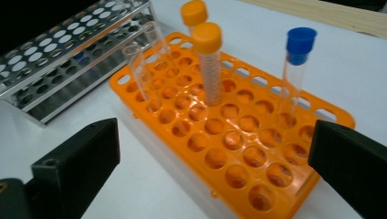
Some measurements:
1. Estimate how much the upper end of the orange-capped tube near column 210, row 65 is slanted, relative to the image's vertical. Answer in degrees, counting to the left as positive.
6
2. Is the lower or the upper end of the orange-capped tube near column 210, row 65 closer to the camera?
Upper.
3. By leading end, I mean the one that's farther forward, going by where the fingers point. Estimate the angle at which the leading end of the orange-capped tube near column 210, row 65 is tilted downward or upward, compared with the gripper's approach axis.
48 degrees down.
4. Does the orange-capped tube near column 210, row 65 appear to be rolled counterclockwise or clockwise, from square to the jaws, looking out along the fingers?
CCW.
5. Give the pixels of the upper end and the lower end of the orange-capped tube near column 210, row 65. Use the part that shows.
column 205, row 22 and column 214, row 105
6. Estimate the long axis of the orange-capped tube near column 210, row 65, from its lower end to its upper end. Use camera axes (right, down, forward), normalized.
x=-0.15, y=-0.49, z=-0.86
